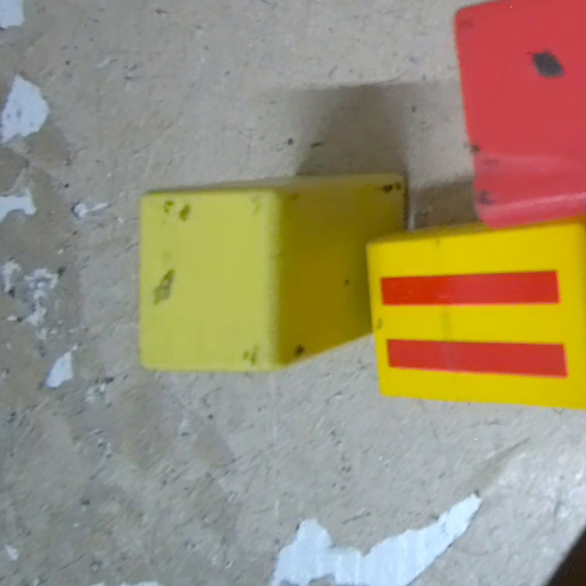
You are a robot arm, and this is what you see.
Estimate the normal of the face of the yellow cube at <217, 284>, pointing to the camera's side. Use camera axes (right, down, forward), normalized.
[-0.73, 0.19, -0.66]
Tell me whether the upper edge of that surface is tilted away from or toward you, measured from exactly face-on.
toward me
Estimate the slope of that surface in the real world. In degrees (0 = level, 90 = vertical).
1°
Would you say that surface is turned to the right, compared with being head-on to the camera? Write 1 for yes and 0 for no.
0
